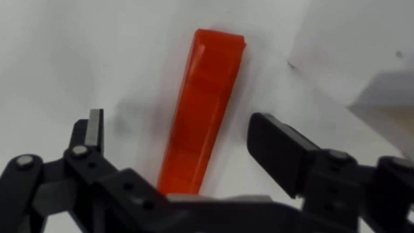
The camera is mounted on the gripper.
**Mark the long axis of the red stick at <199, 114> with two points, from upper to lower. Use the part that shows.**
<224, 31> and <174, 197>

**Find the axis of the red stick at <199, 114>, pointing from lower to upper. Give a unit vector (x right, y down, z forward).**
[0.27, -0.87, -0.40]

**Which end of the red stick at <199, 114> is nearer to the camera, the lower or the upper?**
Upper

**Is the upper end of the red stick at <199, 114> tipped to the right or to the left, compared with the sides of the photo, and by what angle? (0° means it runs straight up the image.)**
Right by 17 deg

